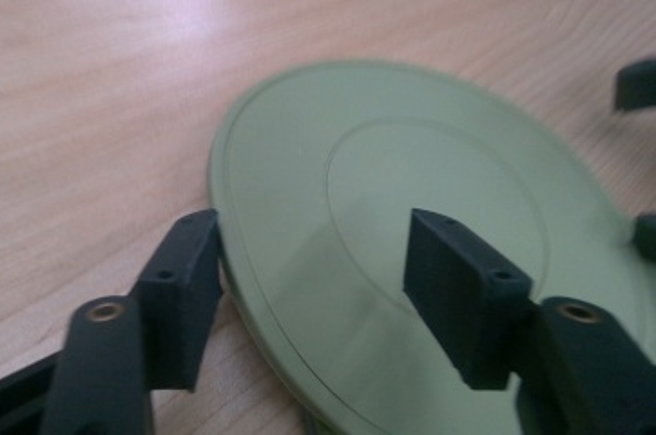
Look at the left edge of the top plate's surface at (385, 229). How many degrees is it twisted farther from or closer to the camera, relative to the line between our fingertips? closer by 11°
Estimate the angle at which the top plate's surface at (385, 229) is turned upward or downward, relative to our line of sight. up by 30°
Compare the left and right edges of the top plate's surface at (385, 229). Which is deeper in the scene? right
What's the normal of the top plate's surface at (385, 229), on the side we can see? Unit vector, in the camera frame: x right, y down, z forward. x=0.31, y=-0.48, z=-0.82
